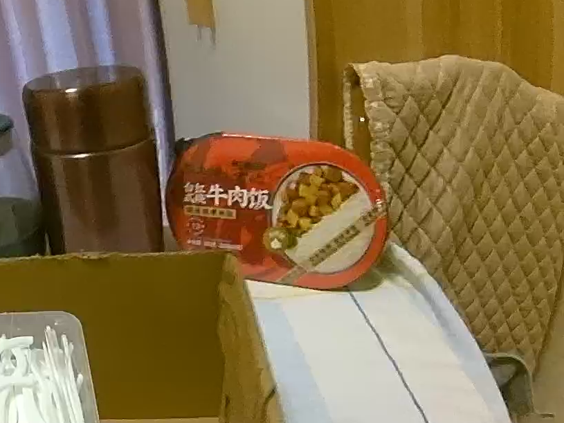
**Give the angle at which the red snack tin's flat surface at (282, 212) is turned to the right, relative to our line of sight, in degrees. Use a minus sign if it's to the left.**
-4

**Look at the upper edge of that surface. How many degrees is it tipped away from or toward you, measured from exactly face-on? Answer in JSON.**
{"direction": "toward", "degrees": 9}

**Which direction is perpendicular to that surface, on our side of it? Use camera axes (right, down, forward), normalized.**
(-0.07, 0.16, -0.98)

